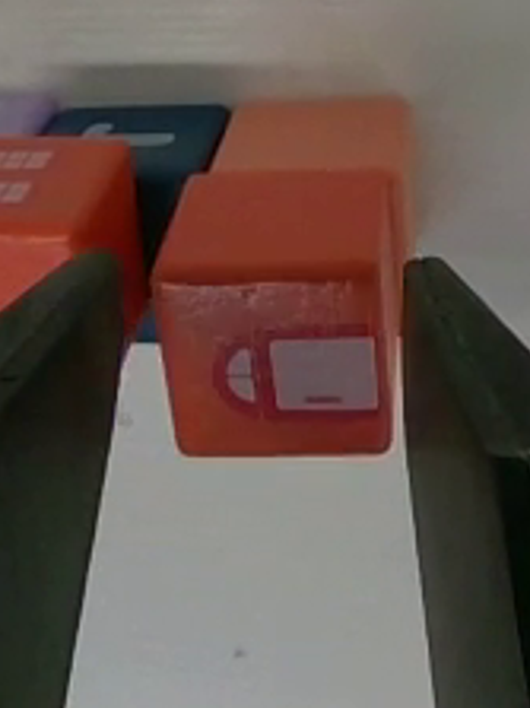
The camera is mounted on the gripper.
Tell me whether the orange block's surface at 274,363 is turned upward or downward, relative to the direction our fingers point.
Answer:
Upward
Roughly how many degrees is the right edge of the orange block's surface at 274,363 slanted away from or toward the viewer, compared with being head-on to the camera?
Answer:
7 degrees toward the viewer
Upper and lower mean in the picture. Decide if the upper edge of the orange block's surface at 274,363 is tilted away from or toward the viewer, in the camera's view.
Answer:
Toward the viewer
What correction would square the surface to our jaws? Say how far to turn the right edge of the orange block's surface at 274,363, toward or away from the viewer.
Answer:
Turn it 4 degrees away from the viewer
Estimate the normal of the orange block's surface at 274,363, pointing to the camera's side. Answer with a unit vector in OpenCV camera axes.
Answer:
x=-0.11, y=0.55, z=-0.83
